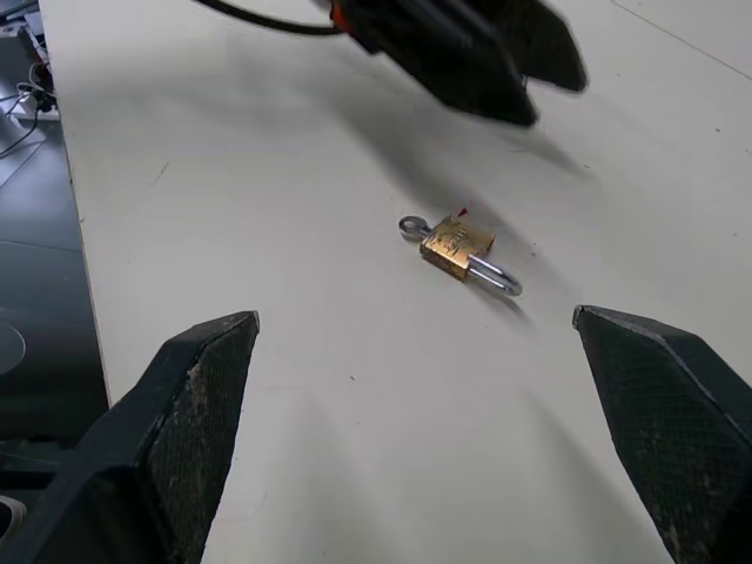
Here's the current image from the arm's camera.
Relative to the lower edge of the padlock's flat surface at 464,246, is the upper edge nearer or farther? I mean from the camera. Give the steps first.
Normal (right, down, forward): x=0.05, y=-0.64, z=-0.77
Result: Farther
